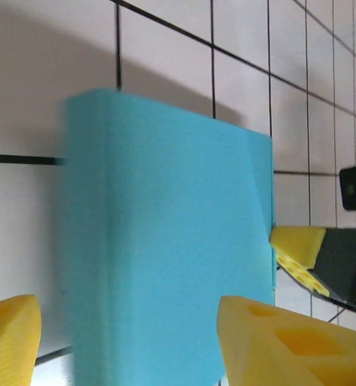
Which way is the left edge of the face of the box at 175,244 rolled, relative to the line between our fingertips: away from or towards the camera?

Towards the camera

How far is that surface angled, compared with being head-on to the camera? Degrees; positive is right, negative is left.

54

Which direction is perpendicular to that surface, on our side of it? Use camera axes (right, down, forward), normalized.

[0.81, -0.03, -0.59]

